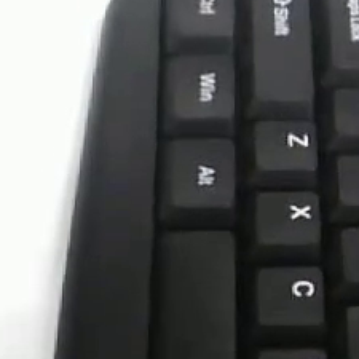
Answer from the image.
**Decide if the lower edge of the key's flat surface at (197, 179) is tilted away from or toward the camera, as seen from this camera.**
Toward

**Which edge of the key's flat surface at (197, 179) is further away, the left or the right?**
Left

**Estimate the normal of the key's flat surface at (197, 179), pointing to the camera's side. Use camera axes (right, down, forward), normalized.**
[-0.17, -0.50, -0.85]

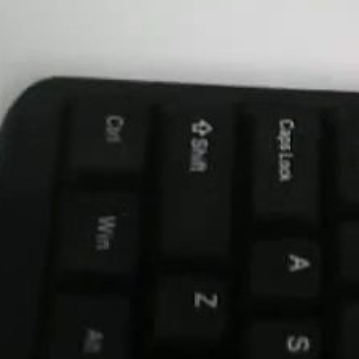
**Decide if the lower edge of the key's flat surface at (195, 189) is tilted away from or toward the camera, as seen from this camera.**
Toward

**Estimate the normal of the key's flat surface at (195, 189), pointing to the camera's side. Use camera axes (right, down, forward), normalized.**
[-0.05, -0.48, -0.88]

